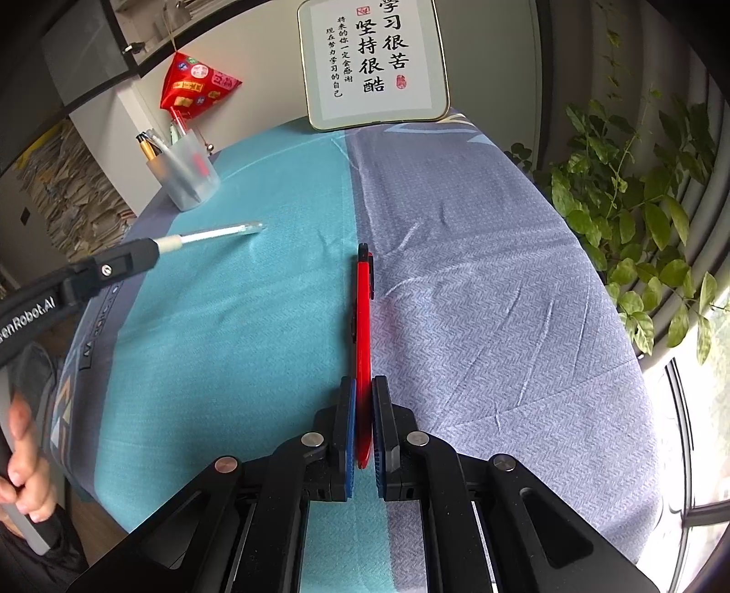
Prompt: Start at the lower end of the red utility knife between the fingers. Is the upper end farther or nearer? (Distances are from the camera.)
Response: Farther

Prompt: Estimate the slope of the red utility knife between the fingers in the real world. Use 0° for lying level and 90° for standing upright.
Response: 3°

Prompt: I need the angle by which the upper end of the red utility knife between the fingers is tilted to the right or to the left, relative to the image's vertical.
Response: 0°

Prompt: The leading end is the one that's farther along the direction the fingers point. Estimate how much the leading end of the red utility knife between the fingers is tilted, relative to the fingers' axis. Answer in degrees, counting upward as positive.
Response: 39

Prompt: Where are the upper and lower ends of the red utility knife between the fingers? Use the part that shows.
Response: x=363, y=243 and x=363, y=468

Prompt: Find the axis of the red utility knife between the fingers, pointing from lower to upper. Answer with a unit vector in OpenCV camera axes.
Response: x=0.00, y=-0.78, z=0.63

